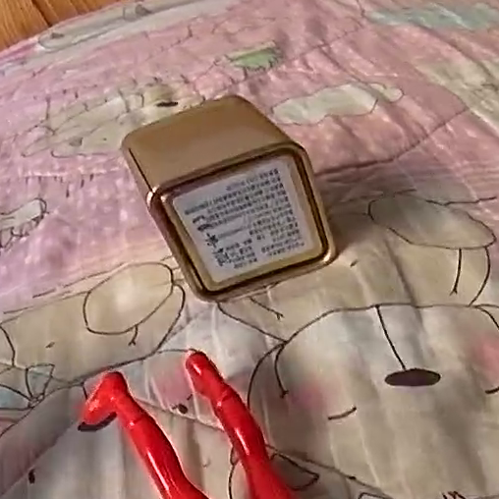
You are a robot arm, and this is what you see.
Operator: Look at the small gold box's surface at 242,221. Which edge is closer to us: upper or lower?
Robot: Upper.
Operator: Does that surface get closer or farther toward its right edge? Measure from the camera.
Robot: Farther.
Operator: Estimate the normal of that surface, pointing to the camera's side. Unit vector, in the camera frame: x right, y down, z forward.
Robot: [0.28, 0.49, -0.83]
